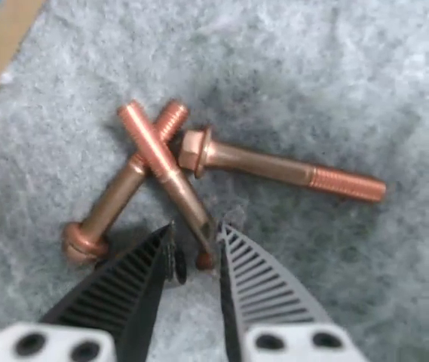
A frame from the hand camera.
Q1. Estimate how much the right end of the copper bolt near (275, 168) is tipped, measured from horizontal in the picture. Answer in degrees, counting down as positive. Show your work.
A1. Ends: right (384, 193); left (181, 146)
Result: 13

